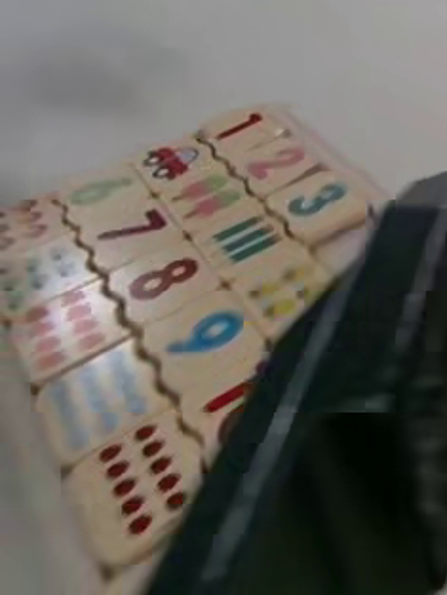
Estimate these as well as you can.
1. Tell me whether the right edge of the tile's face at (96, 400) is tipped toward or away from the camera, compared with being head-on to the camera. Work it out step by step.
Normal (right, down, forward): x=-0.34, y=-0.70, z=-0.63
Result: Toward.
